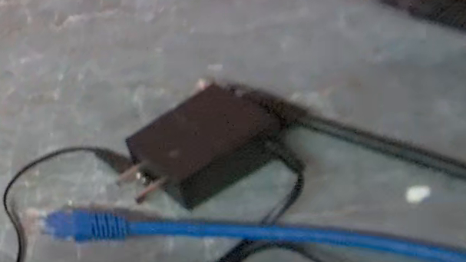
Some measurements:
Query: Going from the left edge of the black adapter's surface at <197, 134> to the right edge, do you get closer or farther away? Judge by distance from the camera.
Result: closer
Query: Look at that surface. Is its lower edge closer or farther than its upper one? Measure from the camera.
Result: closer
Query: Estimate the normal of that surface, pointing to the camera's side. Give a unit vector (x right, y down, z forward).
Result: (-0.11, -0.61, -0.78)
